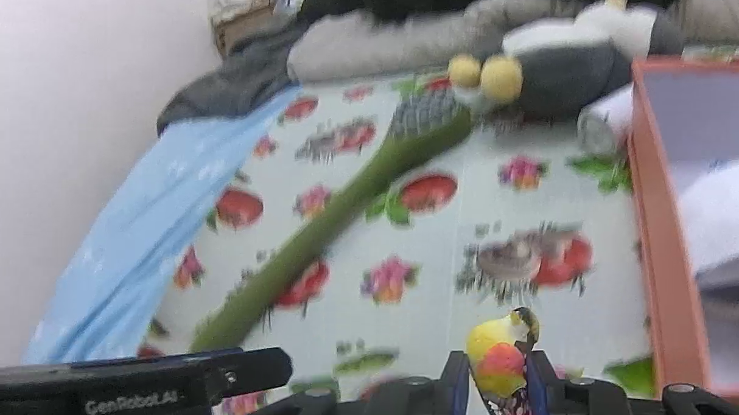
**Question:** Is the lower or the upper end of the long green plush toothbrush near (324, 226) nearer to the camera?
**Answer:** Lower

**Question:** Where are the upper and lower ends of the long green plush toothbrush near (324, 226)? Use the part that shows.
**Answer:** (460, 100) and (202, 361)

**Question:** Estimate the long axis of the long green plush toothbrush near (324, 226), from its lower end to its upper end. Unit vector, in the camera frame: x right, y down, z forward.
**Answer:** [0.64, -0.64, 0.42]

